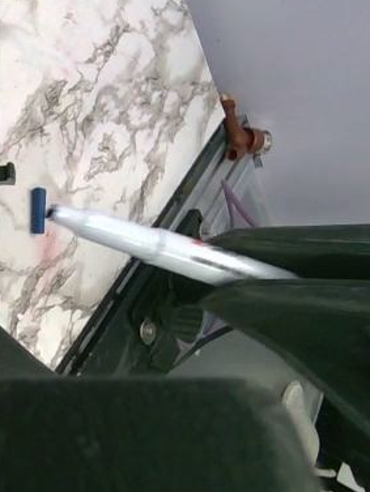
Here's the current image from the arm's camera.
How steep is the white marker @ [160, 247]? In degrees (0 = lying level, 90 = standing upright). 34 degrees
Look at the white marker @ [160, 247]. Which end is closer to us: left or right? left
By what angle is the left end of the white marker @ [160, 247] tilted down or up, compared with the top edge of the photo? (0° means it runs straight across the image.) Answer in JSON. {"direction": "up", "degrees": 17}
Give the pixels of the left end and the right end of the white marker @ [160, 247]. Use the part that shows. [47, 213] and [293, 288]
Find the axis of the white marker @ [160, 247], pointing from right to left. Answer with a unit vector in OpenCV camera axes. [-0.85, -0.28, -0.45]
